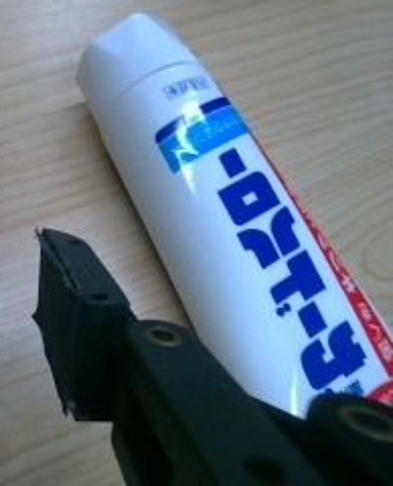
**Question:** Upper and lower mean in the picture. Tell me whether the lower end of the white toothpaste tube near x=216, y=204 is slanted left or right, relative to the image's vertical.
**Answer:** Right.

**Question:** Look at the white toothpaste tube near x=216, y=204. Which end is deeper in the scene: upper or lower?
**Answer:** Upper.

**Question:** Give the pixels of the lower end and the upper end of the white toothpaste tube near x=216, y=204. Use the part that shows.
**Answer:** x=343, y=413 and x=109, y=28

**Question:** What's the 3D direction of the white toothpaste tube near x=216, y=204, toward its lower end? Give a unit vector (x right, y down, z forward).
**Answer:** (0.45, 0.89, -0.08)

